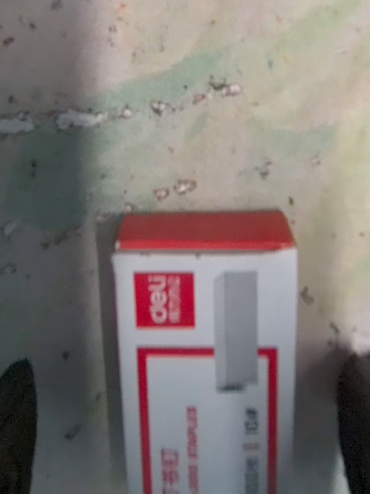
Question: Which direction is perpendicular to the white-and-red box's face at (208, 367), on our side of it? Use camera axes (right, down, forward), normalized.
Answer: (0.01, 0.42, -0.91)

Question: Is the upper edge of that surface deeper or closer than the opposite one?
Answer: closer

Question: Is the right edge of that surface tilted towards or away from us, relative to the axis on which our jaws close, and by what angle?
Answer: 0 deg

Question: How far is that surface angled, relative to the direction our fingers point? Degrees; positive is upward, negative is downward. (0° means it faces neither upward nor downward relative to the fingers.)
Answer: 18

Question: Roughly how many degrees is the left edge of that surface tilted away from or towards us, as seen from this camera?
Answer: towards by 4 deg

